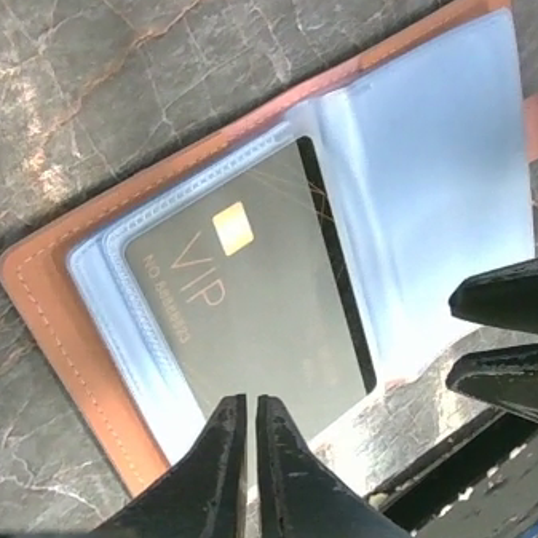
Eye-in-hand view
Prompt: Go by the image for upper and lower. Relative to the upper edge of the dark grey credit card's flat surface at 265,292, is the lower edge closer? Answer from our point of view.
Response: no

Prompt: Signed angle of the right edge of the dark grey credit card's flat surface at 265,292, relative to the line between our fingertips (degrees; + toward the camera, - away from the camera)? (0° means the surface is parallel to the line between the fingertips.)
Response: -33

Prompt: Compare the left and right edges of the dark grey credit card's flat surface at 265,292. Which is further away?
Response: the right edge

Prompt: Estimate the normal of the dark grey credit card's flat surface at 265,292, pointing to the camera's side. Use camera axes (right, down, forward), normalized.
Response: x=0.57, y=0.32, z=-0.76

